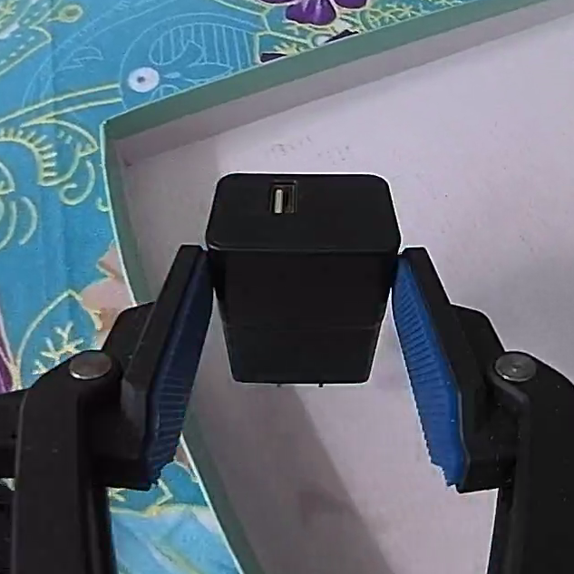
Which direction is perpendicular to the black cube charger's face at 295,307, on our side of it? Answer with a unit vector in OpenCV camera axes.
(-0.05, 0.74, -0.68)
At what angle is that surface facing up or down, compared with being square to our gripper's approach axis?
down by 14°
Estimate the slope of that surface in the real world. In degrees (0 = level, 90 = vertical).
66°
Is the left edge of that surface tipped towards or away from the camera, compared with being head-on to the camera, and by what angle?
away by 3°
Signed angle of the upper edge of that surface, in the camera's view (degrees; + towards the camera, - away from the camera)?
50
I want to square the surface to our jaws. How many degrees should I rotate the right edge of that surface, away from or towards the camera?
turn it away from the camera by 2°
